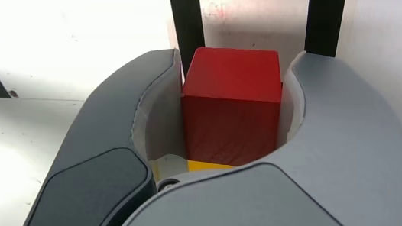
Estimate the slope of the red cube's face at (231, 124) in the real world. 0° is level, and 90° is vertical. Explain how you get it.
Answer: Normal (right, down, forward): [-0.20, 0.57, -0.80]
Up: [-0.16, 0.69, -0.71]
Result: 9 deg.
